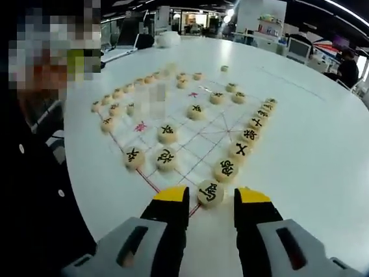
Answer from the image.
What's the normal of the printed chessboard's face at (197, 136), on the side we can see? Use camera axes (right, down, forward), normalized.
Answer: [-0.06, -0.67, -0.74]
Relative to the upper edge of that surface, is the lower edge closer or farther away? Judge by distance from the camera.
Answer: closer
